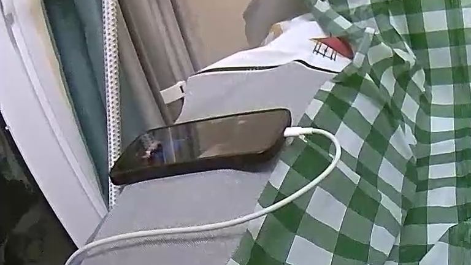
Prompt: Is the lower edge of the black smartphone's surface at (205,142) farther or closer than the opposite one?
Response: closer

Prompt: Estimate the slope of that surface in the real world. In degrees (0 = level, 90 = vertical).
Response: 7 degrees

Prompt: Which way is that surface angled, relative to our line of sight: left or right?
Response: left

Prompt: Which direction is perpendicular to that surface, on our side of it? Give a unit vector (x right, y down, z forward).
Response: (-0.25, -0.87, -0.43)

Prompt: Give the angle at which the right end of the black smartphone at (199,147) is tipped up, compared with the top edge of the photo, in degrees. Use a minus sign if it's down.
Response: 10

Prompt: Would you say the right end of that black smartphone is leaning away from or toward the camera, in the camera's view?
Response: toward the camera

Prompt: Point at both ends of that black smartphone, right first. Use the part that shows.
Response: (292,134) and (108,166)

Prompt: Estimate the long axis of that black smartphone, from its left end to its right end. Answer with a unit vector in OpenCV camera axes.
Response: (0.93, -0.09, -0.35)

